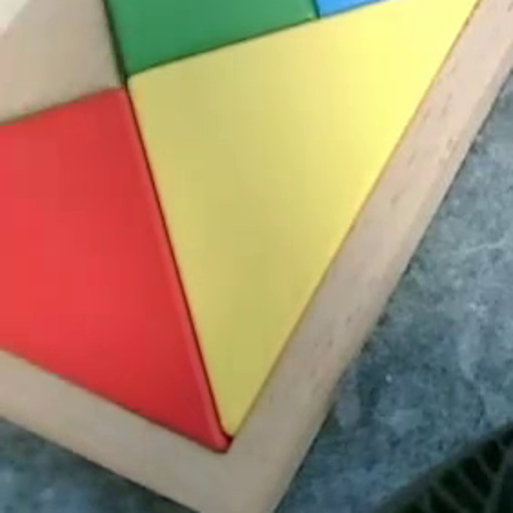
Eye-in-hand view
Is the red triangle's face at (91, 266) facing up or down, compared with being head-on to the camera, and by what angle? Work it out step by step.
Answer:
Normal (right, down, forward): (-0.34, -0.27, -0.90)
Result: 17 degrees up
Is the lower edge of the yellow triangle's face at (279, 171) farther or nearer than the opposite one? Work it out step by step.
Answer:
Normal (right, down, forward): (-0.32, -0.26, -0.91)
Result: nearer
